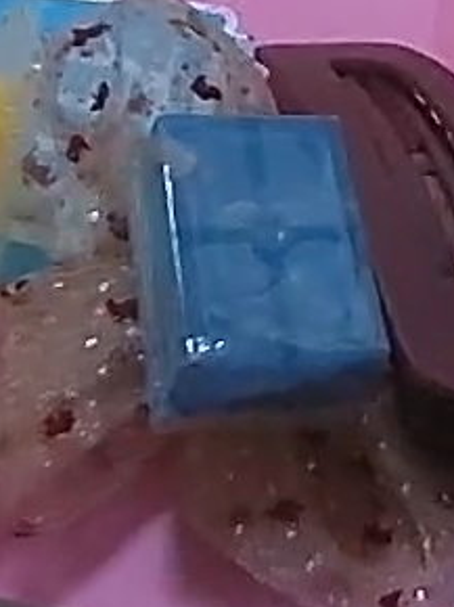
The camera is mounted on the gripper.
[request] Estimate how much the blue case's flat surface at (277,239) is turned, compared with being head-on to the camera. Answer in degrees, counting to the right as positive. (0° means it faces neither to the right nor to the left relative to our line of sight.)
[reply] 10
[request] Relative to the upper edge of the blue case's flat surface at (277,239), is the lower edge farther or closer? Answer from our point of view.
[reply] closer
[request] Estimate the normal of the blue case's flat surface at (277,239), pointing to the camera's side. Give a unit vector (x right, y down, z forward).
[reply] (0.13, -0.43, -0.89)
